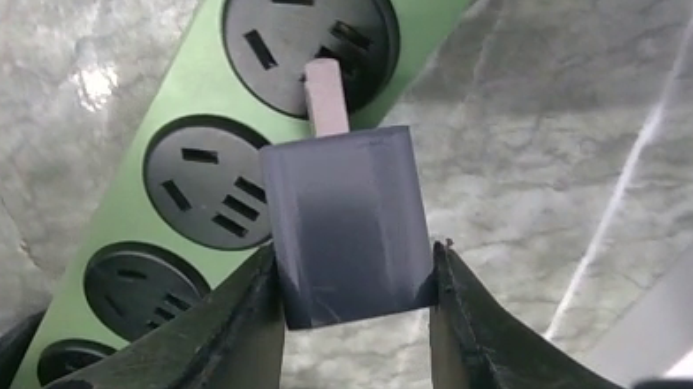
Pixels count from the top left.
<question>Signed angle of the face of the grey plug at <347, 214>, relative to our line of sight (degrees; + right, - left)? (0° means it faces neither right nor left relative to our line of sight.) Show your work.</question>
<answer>Normal (right, down, forward): [-0.03, -0.12, -0.99]
Result: -2</answer>
